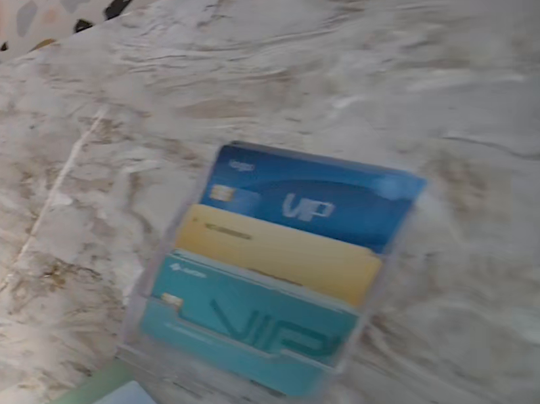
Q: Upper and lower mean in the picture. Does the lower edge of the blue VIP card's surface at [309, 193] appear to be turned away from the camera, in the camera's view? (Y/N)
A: Y
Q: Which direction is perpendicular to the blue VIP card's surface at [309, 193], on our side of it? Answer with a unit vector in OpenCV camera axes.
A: x=-0.13, y=0.19, z=-0.97
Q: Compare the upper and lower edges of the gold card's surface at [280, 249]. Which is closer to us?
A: lower
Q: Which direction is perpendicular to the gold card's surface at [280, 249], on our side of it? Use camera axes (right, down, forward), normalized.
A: x=0.16, y=-0.57, z=-0.81
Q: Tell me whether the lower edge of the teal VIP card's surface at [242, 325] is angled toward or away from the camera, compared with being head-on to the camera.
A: away
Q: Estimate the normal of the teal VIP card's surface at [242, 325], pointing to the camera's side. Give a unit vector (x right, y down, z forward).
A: x=-0.14, y=0.26, z=-0.95
